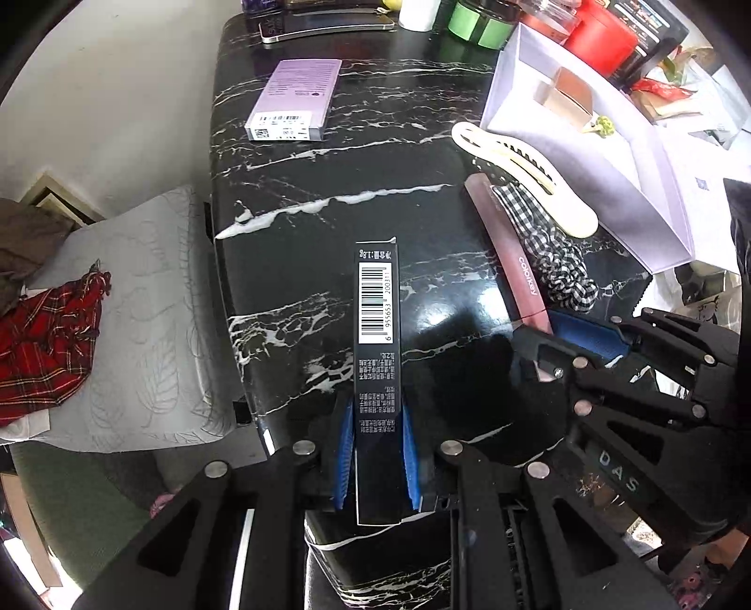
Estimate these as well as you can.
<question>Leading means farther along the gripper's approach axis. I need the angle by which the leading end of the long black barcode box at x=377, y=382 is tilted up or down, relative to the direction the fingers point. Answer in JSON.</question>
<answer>{"direction": "up", "degrees": 64}</answer>
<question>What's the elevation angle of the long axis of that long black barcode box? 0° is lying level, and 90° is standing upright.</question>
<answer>2 degrees</answer>
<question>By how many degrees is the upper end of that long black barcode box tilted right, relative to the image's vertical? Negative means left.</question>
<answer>0</answer>
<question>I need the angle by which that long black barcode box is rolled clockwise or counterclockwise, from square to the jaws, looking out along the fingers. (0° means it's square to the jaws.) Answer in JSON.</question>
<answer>{"direction": "counterclockwise", "degrees": 1}</answer>
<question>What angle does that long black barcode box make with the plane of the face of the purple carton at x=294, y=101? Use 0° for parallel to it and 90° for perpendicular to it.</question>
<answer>2 degrees</answer>
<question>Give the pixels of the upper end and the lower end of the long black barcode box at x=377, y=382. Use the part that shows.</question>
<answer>x=376, y=238 and x=378, y=525</answer>
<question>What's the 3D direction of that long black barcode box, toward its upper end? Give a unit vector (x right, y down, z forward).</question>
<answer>(-0.01, -0.98, 0.22)</answer>
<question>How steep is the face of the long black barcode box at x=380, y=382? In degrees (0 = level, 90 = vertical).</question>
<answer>5 degrees</answer>
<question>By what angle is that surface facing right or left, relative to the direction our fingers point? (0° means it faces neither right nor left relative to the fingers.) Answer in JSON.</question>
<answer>{"direction": "right", "degrees": 2}</answer>
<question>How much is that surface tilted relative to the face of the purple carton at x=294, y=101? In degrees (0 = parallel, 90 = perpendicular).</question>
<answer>6 degrees</answer>
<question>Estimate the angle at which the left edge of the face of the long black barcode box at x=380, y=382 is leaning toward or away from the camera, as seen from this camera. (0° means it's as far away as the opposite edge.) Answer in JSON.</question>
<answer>{"direction": "toward", "degrees": 4}</answer>
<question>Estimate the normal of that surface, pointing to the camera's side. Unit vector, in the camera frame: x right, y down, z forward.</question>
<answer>(0.05, -0.22, -0.97)</answer>
